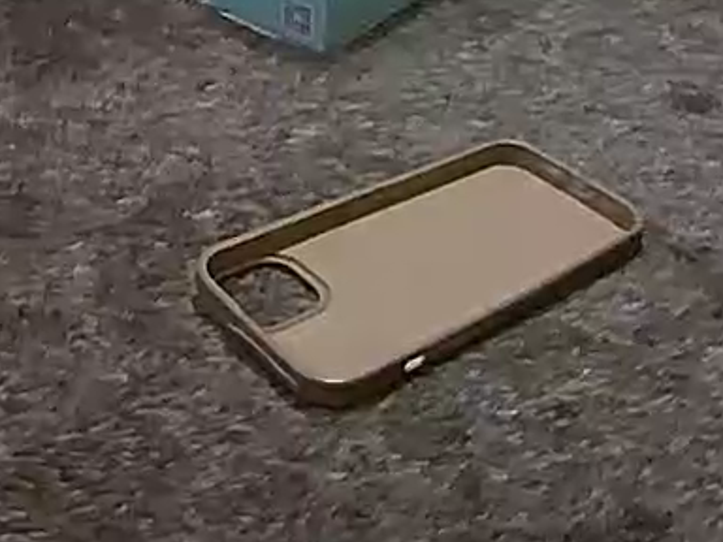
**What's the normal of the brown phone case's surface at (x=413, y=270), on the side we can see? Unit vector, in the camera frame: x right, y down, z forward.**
(0.06, -0.80, -0.59)

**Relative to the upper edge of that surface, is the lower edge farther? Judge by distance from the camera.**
no

